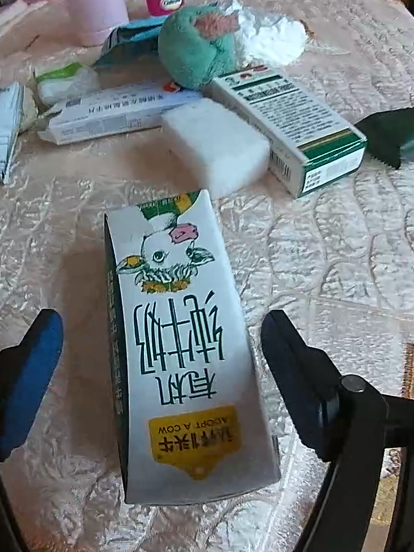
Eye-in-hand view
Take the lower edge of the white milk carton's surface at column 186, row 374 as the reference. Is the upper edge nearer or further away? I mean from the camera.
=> Further away.
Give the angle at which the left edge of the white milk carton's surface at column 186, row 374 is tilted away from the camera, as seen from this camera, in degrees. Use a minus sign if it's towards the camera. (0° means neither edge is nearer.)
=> 7
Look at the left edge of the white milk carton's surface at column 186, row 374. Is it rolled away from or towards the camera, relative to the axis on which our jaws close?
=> Away from the camera.
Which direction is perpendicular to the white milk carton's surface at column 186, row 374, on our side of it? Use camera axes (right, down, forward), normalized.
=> (-0.07, -0.48, -0.87)
